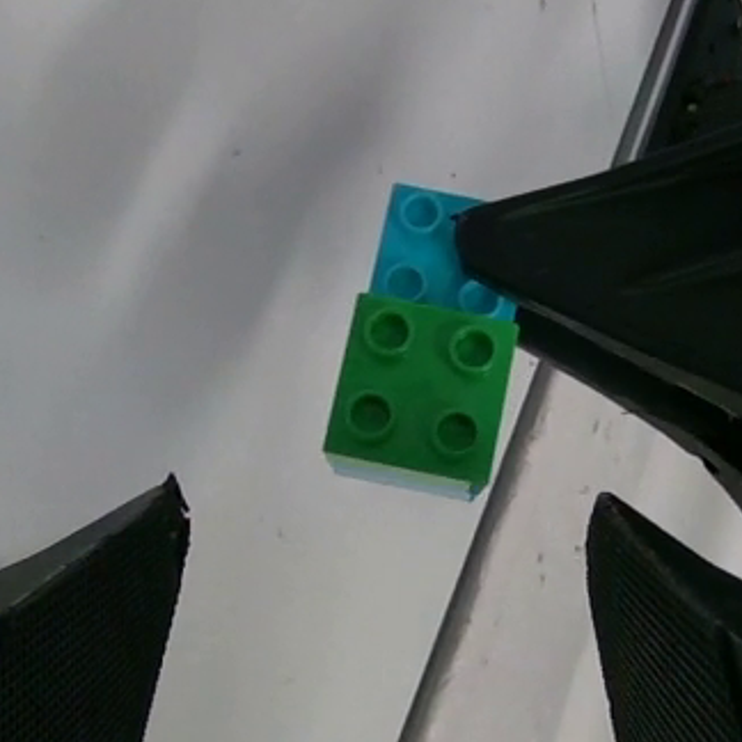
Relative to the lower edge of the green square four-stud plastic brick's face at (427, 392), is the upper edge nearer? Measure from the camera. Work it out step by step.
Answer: Normal (right, down, forward): [-0.07, -0.20, -0.98]
Result: no
